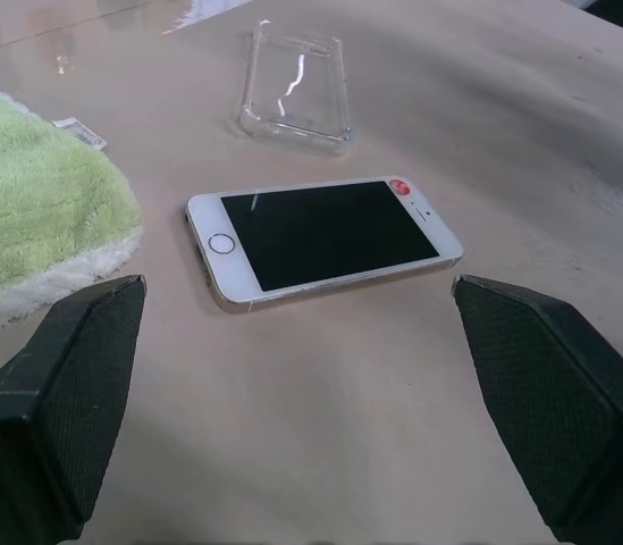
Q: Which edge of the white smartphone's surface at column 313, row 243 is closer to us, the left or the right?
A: the left edge
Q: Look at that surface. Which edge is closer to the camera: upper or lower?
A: the lower edge
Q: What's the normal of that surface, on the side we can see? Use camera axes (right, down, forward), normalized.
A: x=0.32, y=-0.60, z=-0.74
